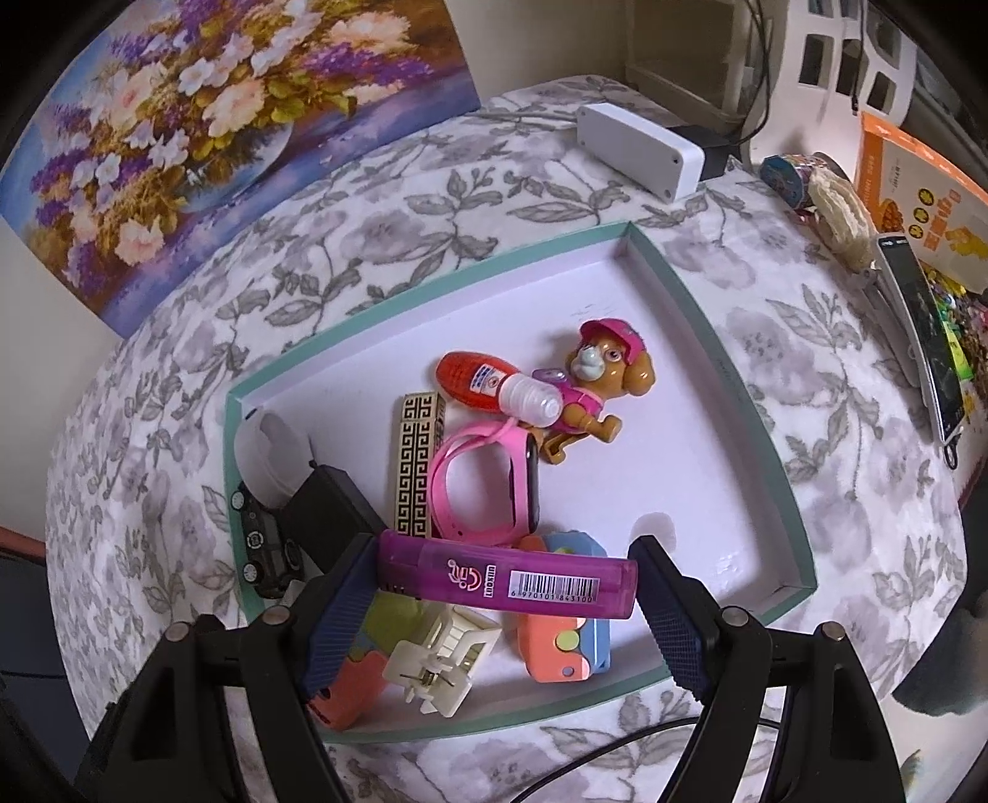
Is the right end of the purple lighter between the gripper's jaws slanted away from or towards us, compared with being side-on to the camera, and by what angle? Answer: Towards us by 6°.
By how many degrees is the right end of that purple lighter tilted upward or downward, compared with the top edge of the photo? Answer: Downward by 7°.
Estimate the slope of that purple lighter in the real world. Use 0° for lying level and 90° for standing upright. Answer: 3°.
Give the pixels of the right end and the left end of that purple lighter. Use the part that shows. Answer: (636, 590) and (374, 560)
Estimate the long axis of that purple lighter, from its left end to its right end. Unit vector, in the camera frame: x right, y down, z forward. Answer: [0.98, 0.06, -0.17]
